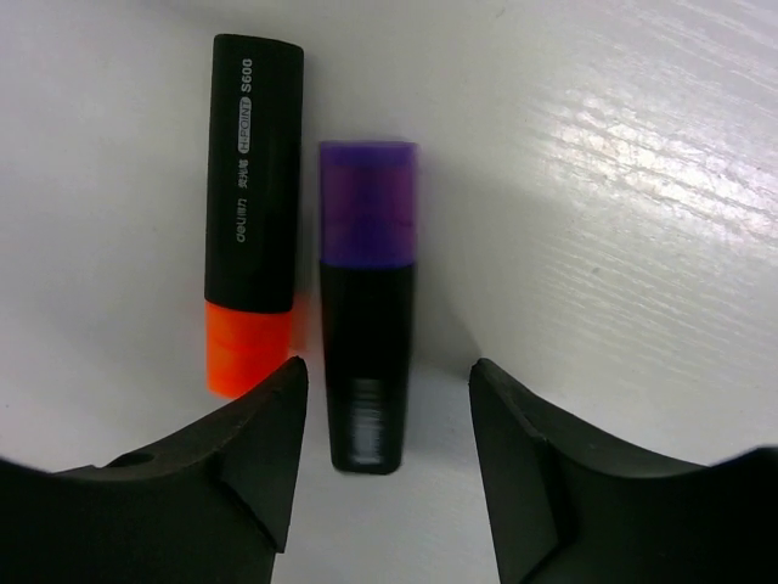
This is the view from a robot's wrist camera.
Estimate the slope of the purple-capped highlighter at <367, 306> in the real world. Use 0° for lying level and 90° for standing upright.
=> 2°
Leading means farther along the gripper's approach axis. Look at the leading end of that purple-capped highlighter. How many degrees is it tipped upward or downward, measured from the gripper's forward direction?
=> upward by 59°
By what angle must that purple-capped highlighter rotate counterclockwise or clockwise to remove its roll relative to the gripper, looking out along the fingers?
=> 0°
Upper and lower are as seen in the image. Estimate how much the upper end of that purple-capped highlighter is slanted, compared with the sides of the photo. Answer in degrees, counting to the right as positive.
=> -1
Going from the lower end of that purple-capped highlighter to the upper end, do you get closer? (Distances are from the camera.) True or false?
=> true
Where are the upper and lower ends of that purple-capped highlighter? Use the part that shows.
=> <363, 141> and <370, 474>
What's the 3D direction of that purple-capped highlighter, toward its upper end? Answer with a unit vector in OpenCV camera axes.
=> x=0.00, y=-0.95, z=-0.30
